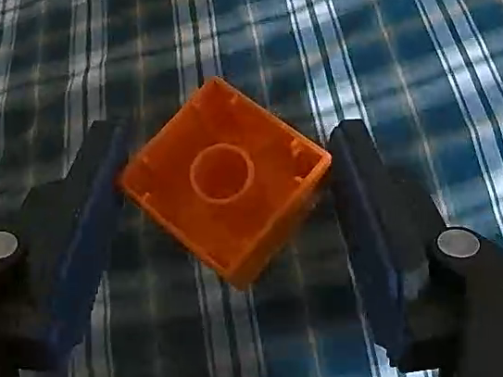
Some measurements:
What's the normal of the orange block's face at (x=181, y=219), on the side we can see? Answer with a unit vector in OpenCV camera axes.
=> x=-0.08, y=-0.22, z=-0.97
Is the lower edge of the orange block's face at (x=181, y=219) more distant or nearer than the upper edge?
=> nearer
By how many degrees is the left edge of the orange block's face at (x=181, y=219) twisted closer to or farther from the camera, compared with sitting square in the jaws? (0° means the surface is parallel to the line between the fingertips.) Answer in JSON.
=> {"direction": "farther", "degrees": 6}
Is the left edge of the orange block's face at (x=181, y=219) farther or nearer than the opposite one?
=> farther
